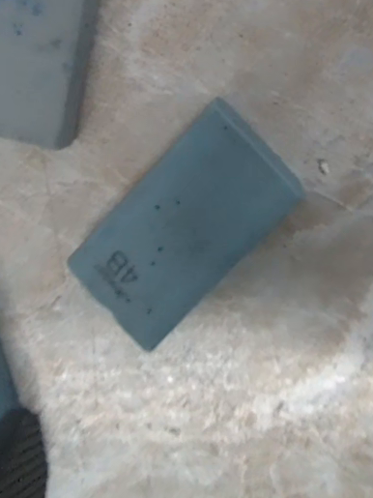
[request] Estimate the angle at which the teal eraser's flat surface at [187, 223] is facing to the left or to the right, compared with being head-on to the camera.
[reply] left by 12°
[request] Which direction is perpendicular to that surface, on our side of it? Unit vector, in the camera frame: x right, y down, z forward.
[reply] x=-0.20, y=0.30, z=-0.93
